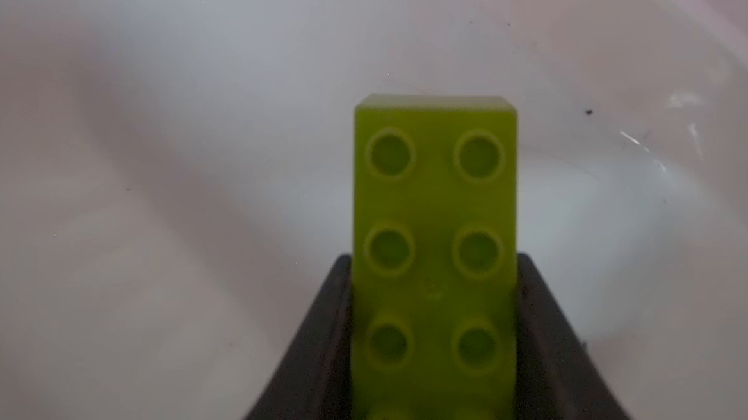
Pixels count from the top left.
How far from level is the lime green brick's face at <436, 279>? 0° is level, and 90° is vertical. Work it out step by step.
Normal (right, down, forward): x=-0.11, y=0.23, z=-0.97
Up: x=-0.10, y=0.17, z=-0.98
Result: 4 degrees.
